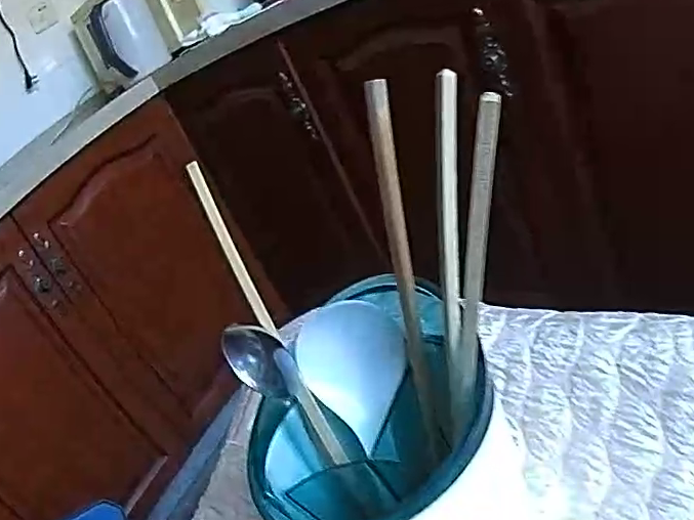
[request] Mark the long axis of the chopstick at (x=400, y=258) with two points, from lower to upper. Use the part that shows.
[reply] (x=432, y=437) and (x=375, y=79)
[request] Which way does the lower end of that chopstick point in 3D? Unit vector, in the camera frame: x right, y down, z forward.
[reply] x=0.19, y=0.97, z=0.15
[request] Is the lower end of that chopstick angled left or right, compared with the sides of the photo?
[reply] right
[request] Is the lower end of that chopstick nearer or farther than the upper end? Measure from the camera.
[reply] farther
